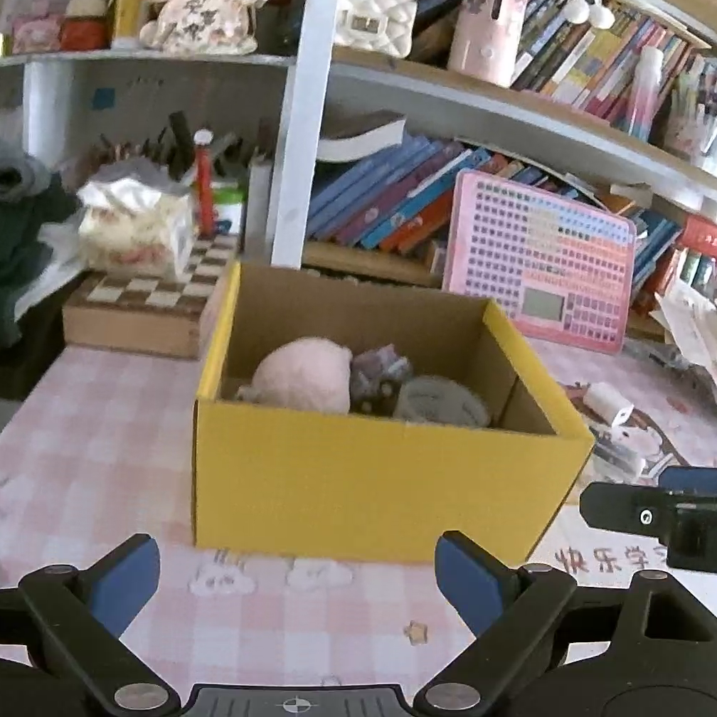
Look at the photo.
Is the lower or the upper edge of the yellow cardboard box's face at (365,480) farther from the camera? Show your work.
Normal (right, down, forward): (0.11, 0.50, -0.86)
Result: Lower.

